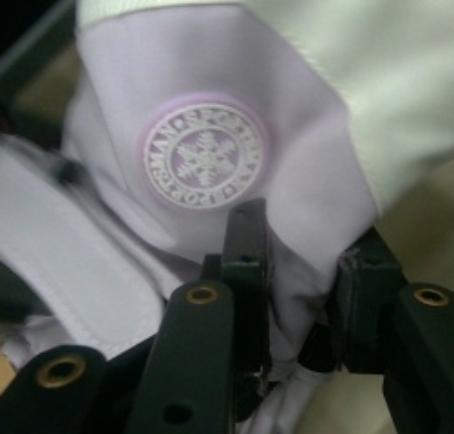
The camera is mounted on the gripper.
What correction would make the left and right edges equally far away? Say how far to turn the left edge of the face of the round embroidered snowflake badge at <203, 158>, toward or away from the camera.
Turn it toward the camera by 7 degrees.
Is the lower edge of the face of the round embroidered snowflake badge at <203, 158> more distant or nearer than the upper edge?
More distant.
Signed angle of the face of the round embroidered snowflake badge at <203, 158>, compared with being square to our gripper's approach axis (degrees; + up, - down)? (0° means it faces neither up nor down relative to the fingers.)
-2
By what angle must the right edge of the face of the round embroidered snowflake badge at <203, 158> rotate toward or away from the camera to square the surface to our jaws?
0 degrees.
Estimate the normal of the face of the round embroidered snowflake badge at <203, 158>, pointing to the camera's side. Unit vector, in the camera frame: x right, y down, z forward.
[-0.06, 0.33, -0.94]
